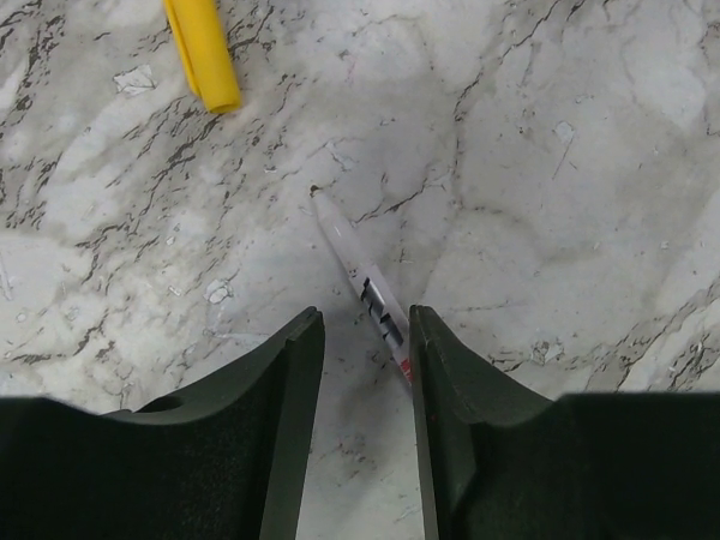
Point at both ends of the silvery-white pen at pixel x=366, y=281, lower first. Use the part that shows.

x=419, y=377 and x=314, y=186

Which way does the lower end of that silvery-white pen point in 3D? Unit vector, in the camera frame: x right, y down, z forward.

(0.48, 0.87, 0.08)

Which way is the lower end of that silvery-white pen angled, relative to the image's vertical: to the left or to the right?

right

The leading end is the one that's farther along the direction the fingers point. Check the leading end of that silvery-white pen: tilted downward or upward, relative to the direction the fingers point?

up

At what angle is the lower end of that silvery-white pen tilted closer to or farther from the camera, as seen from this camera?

farther by 7 degrees

